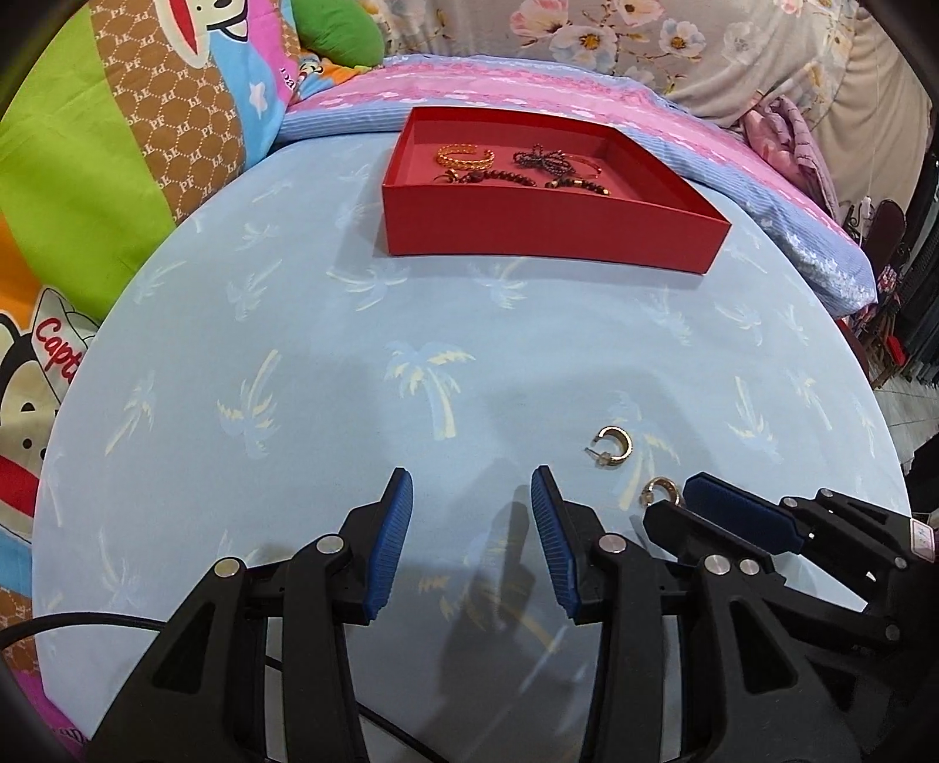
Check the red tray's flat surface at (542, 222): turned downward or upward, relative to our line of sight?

Down.

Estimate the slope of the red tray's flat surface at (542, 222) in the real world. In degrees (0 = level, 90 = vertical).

88 degrees.

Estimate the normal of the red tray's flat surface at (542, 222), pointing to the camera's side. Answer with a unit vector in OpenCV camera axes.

(0.06, 0.84, -0.54)

